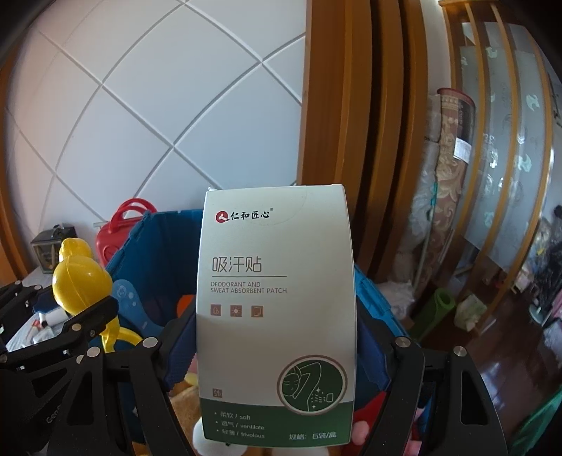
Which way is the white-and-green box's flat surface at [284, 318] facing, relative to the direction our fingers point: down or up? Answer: up
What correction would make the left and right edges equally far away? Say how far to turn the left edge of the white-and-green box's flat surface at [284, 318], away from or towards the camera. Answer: turn it 1° towards the camera
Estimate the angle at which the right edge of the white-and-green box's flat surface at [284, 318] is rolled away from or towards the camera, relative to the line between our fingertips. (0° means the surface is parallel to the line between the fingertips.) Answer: 3° towards
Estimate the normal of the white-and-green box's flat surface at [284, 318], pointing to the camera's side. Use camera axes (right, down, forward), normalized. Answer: [-0.03, -0.37, -0.93]
